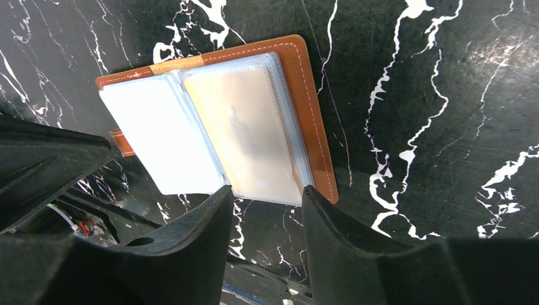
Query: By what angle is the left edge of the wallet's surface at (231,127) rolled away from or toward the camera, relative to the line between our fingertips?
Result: away by 26 degrees
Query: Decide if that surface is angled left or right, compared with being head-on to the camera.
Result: left
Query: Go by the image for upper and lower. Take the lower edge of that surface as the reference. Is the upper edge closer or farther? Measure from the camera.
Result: closer
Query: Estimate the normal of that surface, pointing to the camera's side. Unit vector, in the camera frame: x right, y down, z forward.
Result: x=-0.43, y=0.57, z=-0.70
